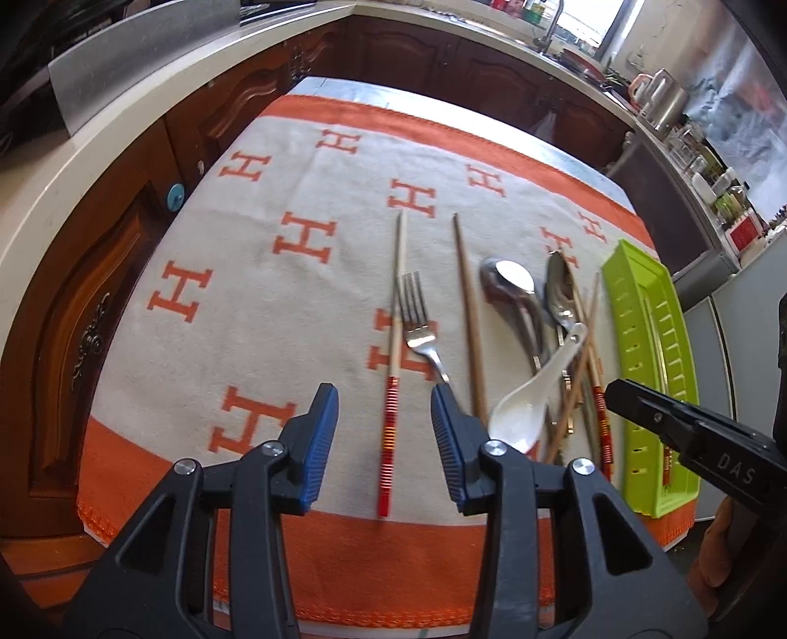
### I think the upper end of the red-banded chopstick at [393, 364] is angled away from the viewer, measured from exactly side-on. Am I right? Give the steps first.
Ends: upper [402, 210]; lower [382, 517]
Axis, lower to upper (right, down, forward): x=0.06, y=-0.89, z=0.46
Result: yes

